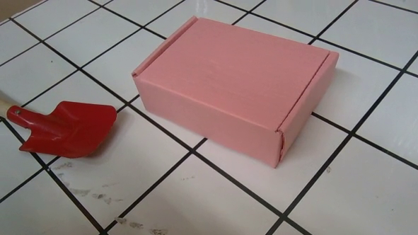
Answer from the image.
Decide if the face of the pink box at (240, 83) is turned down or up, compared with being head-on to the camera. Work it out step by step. Normal (right, down, forward): x=-0.16, y=-0.67, z=-0.73
Result: Up
